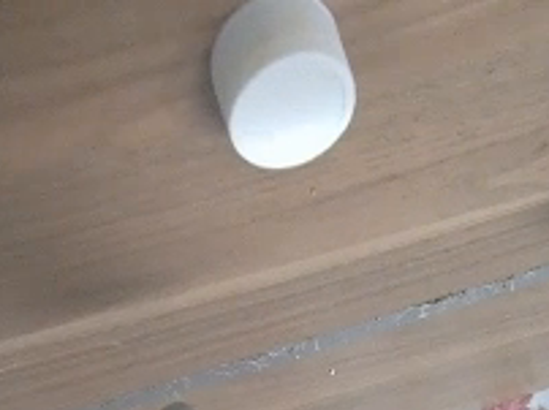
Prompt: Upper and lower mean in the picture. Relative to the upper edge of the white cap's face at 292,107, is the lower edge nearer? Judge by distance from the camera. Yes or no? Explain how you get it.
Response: Normal (right, down, forward): x=0.24, y=0.68, z=-0.69
Result: no

